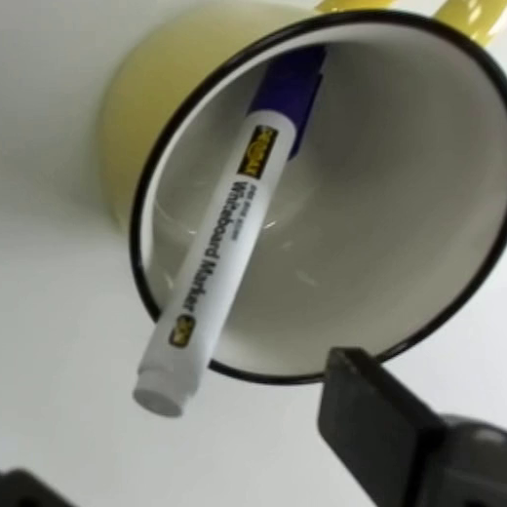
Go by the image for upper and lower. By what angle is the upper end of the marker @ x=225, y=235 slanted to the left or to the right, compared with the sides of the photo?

23 degrees right

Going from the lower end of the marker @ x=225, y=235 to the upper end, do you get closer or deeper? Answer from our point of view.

deeper

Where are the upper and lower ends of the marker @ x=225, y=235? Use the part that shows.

x=307, y=42 and x=151, y=411

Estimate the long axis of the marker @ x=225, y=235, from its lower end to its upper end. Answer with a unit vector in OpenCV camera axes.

(0.28, -0.77, 0.58)

